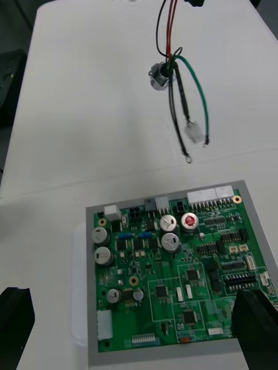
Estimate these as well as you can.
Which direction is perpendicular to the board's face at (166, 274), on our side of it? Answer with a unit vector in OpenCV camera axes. [-0.16, -0.42, -0.89]
